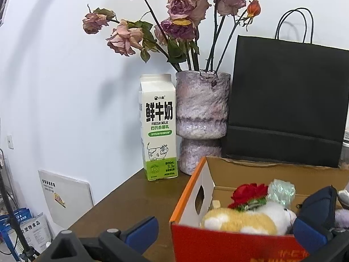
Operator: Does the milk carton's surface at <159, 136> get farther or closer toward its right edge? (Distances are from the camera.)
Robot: Farther
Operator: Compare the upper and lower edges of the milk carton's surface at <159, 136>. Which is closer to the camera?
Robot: Upper
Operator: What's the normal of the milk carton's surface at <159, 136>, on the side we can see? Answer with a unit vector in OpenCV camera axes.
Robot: [0.25, 0.19, -0.95]
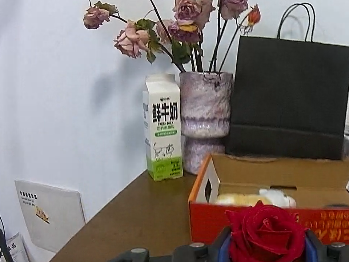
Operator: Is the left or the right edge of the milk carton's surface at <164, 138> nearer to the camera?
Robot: Left
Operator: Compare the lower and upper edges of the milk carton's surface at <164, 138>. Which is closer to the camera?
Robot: Upper
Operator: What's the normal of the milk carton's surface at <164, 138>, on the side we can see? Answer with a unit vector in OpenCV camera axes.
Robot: [0.29, 0.18, -0.94]
